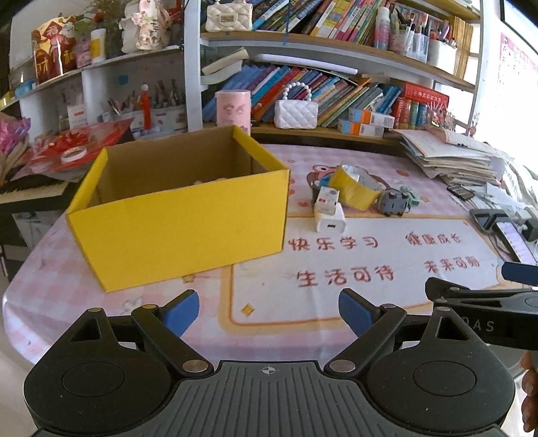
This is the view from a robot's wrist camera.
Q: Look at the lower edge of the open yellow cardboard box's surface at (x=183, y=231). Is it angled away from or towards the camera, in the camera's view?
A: away from the camera
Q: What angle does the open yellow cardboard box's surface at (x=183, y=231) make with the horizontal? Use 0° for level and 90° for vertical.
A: 89 degrees
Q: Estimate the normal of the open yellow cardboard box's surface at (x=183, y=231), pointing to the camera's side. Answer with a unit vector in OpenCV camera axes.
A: (0.38, 0.56, -0.74)
